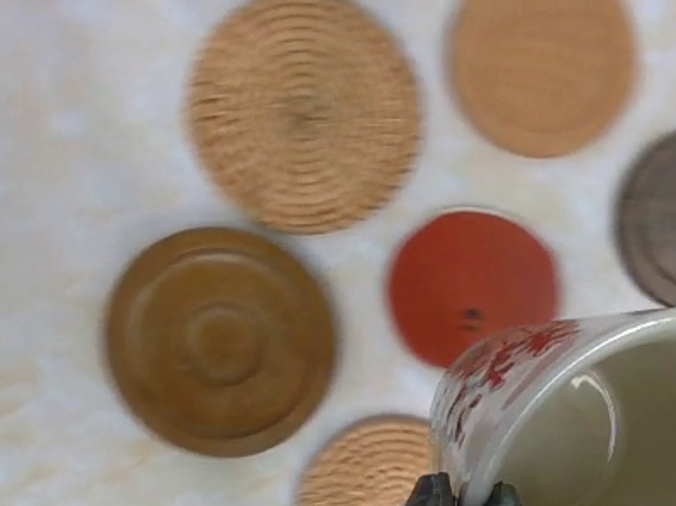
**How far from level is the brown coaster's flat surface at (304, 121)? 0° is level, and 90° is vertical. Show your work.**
Normal (right, down, forward): (-0.09, -0.05, -0.99)
Up: (-0.10, -0.04, -0.99)
Result: 1°.

